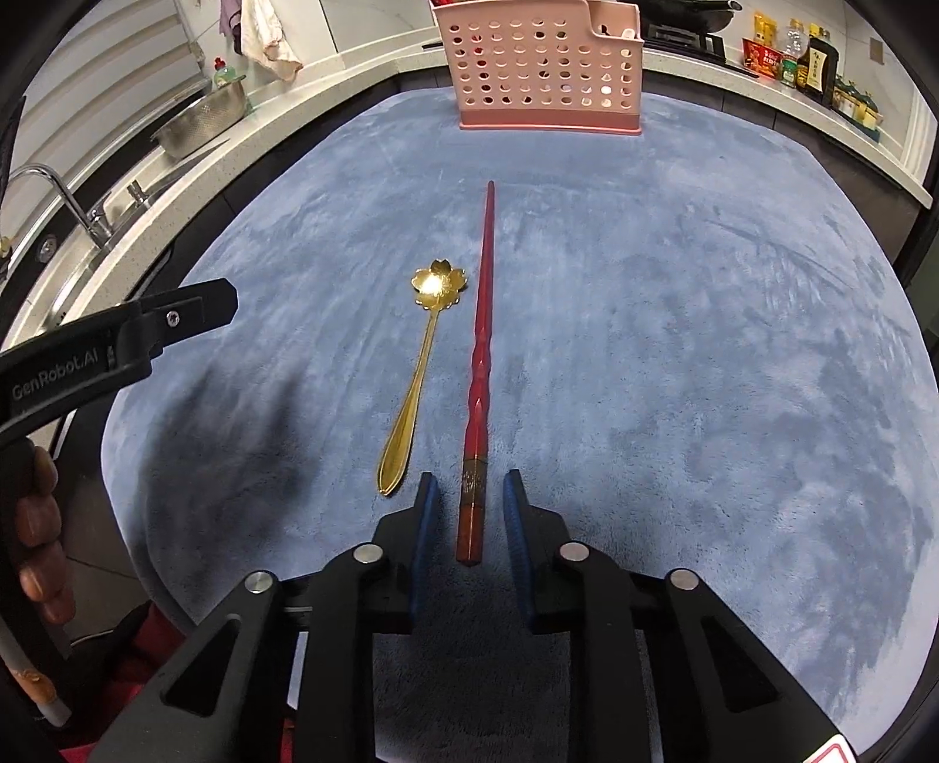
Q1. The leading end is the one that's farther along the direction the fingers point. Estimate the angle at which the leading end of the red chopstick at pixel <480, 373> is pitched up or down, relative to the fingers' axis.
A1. 47° up

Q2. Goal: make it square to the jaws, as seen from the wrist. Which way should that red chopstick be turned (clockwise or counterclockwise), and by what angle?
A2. Turn it 5° counterclockwise

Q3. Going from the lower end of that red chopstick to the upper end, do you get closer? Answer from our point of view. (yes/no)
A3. No

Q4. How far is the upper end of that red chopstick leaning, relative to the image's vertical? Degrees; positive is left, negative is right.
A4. -4

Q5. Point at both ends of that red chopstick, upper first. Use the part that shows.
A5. <491, 181> and <467, 565>

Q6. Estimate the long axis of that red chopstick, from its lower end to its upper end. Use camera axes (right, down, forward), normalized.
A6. x=0.07, y=-0.86, z=0.51

